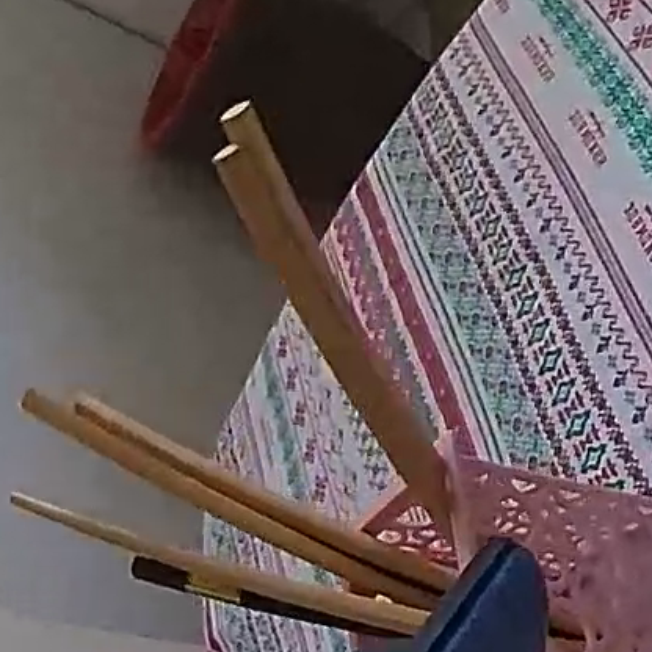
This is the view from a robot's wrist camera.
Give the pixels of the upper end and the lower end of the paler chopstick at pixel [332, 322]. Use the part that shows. [224, 113] and [460, 523]
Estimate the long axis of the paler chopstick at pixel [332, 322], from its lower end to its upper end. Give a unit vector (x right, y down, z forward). (-0.48, -0.77, -0.43)
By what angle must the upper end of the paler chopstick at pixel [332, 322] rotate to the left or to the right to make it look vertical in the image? Turn it 30 degrees right.
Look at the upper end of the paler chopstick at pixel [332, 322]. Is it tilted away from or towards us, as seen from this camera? Towards.
